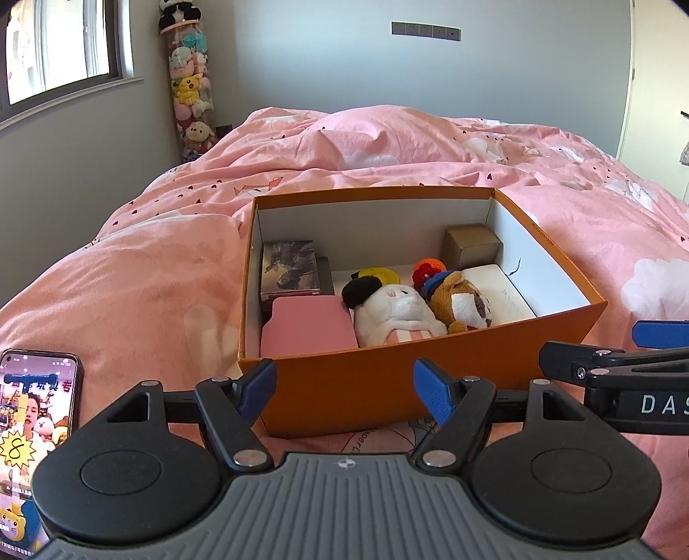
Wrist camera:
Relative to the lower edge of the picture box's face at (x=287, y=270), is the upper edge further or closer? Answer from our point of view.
Further.
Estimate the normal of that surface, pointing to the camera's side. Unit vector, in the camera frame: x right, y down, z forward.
(0.04, -0.76, -0.65)
